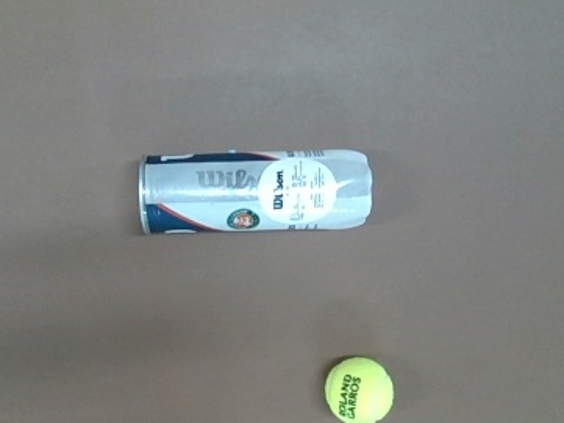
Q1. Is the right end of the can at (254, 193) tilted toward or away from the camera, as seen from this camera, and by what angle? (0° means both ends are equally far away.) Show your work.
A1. Ends: right (371, 190); left (140, 197)
Axis, left to right (right, down, forward): [0.99, -0.03, 0.11]
Result: away by 4°

